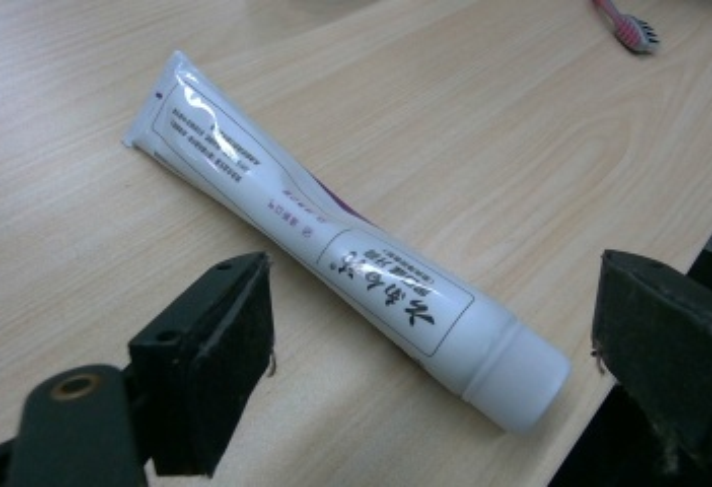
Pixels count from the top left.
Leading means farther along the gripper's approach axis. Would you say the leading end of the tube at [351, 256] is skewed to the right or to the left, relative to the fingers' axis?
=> left
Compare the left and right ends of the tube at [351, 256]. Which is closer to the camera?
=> right
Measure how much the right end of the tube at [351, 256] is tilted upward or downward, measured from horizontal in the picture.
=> 38° down
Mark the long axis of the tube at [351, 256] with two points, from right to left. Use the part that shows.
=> [546, 407] and [140, 92]
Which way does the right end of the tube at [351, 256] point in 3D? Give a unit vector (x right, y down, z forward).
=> [0.72, 0.55, -0.43]
